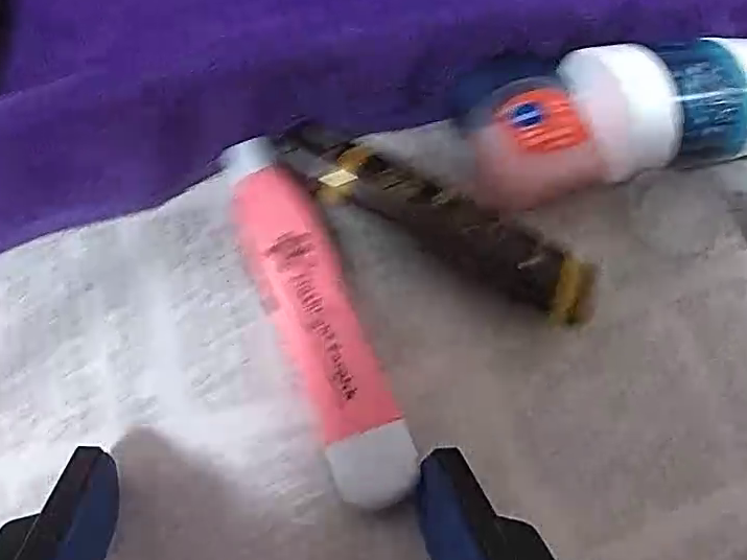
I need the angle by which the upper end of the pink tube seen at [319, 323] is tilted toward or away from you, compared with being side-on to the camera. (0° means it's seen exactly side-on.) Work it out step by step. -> Ends: upper [245, 142]; lower [390, 504]
Axis, lower to upper (right, down, forward): [-0.38, -0.84, 0.39]
Result: away from me by 23°
